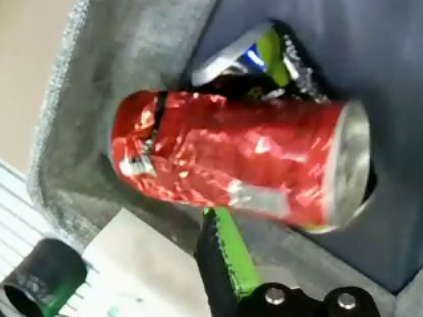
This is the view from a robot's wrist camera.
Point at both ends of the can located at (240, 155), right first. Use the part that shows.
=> (369, 168) and (111, 141)
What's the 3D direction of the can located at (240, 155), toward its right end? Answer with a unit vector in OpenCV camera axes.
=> (0.95, 0.11, -0.30)
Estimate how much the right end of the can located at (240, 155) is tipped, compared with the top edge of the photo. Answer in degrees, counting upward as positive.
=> -6
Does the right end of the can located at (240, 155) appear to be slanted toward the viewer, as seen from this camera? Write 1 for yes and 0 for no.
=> 1
